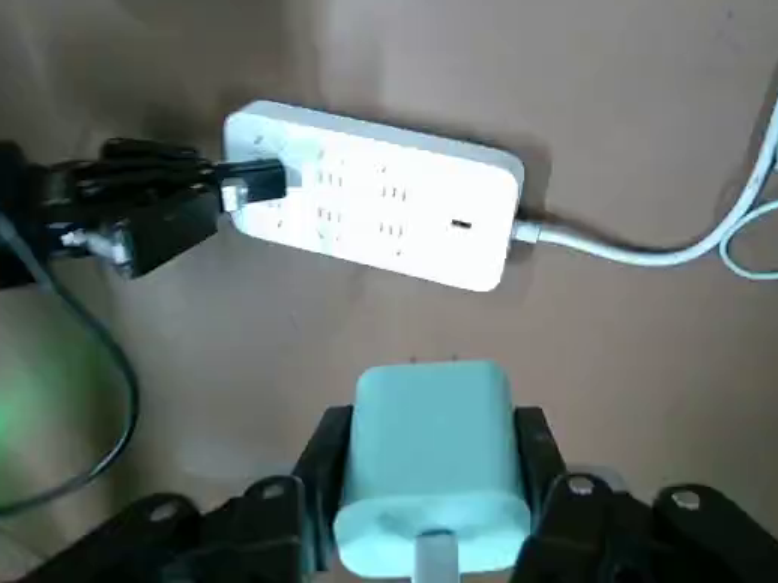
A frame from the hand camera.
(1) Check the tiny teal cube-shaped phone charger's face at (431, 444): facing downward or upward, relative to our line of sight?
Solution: upward
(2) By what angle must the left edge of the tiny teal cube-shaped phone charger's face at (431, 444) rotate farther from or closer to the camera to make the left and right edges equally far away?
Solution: turn it closer to the camera by 5°
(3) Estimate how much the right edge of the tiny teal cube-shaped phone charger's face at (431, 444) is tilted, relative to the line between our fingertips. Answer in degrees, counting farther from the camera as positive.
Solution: -1
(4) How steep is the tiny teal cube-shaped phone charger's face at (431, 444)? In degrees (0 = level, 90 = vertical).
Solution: 87°
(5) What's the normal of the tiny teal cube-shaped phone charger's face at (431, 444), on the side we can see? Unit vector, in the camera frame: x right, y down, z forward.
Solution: x=-0.11, y=-0.79, z=-0.61
